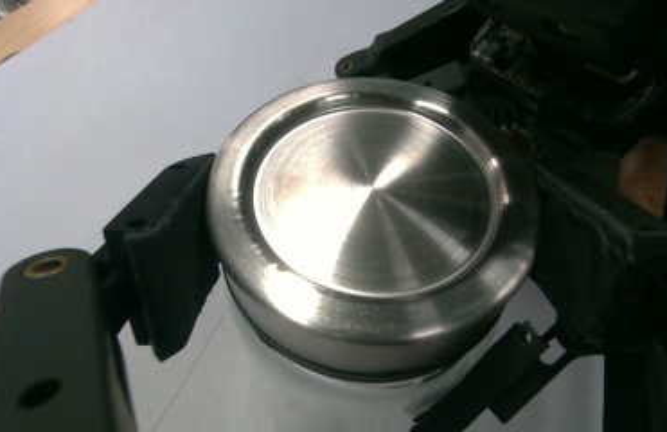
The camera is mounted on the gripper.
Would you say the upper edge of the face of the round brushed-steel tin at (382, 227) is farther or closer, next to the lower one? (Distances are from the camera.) Farther.
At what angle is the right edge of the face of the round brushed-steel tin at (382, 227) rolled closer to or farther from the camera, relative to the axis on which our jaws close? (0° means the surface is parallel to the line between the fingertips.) 1 degree farther.
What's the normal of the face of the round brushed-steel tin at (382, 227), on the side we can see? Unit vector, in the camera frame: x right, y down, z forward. x=0.00, y=-0.52, z=-0.86
